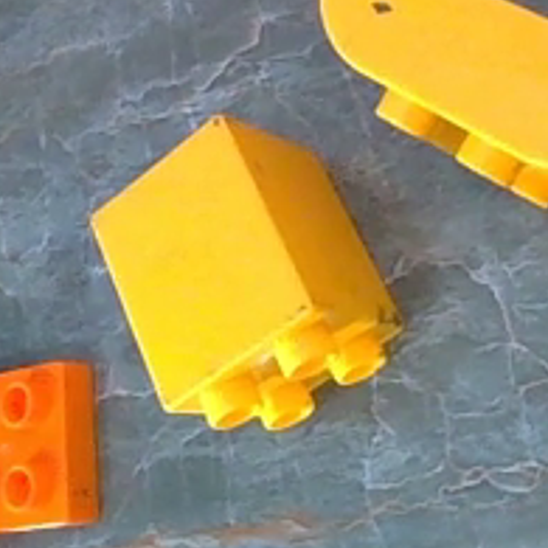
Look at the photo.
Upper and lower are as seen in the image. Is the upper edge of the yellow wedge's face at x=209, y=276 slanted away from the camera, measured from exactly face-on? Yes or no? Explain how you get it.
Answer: Normal (right, down, forward): (-0.53, -0.13, -0.84)
Result: yes
